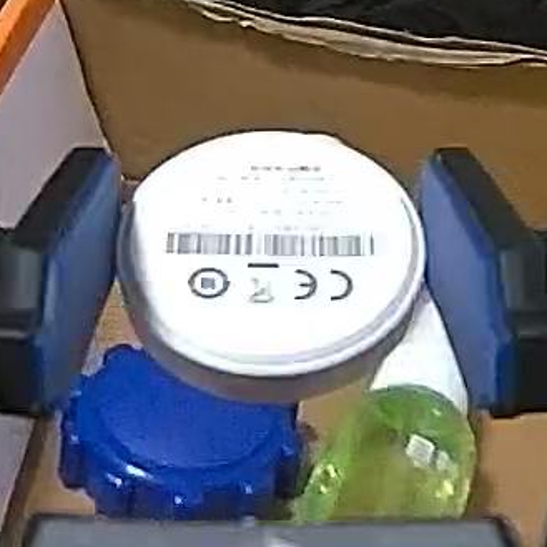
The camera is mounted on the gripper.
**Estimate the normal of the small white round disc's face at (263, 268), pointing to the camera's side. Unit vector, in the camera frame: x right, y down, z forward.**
[0.02, -0.60, -0.80]

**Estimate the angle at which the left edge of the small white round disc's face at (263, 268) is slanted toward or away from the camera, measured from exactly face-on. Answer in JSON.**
{"direction": "toward", "degrees": 1}

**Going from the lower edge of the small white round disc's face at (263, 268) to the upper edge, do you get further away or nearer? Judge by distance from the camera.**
further away

